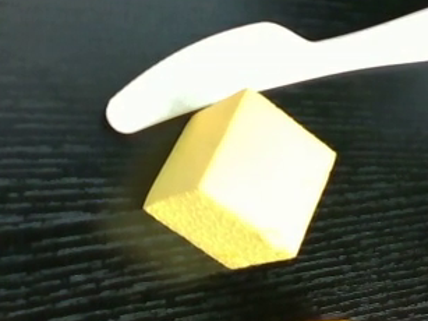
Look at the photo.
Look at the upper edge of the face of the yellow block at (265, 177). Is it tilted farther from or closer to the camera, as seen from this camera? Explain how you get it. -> Normal (right, down, forward): x=0.49, y=-0.22, z=-0.84
Result: farther
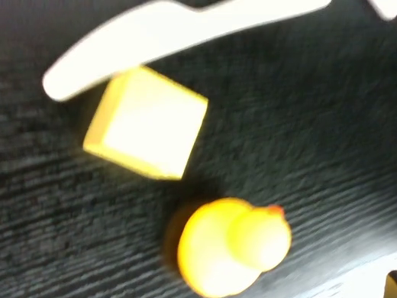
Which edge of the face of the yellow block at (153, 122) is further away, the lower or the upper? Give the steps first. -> Normal (right, down, forward): x=0.42, y=-0.12, z=-0.90
Result: upper
